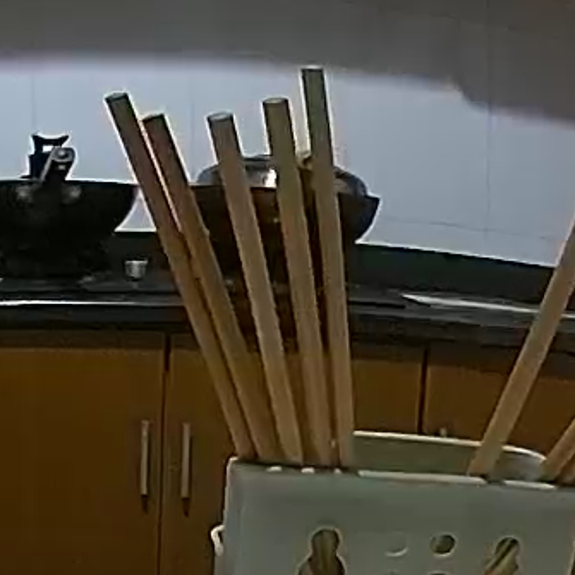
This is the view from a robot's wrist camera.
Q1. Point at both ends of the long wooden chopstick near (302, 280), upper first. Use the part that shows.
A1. (277, 97) and (321, 465)

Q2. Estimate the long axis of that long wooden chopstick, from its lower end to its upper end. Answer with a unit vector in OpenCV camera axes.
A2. [-0.10, -0.93, -0.34]

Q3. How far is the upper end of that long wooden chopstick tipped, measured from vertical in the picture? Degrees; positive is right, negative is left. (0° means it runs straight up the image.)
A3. -7

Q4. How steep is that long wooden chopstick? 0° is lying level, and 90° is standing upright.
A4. 69 degrees

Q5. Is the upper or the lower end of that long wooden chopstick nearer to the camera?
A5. the upper end

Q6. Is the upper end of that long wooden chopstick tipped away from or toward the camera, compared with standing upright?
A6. toward

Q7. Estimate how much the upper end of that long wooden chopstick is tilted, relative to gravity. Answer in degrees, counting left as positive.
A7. 9

